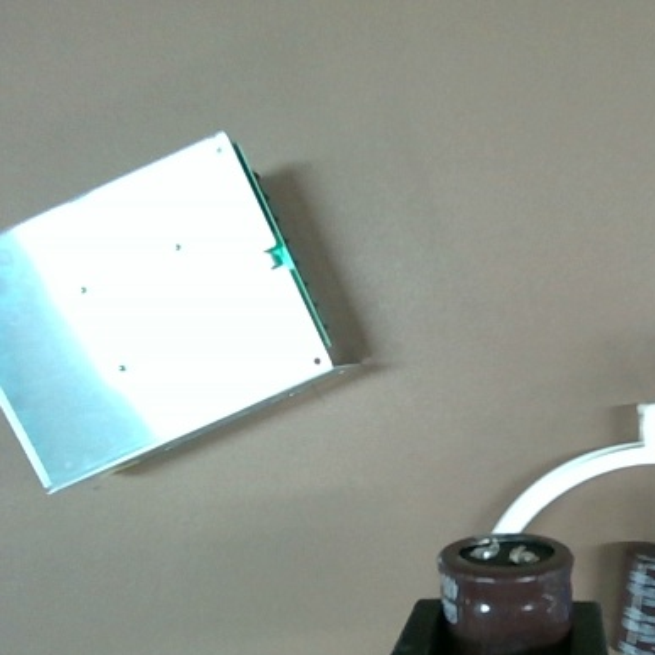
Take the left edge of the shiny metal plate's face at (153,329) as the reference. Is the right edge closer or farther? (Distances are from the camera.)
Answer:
Closer.
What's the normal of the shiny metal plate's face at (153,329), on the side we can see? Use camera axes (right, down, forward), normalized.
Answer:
x=-0.30, y=-0.01, z=-0.95
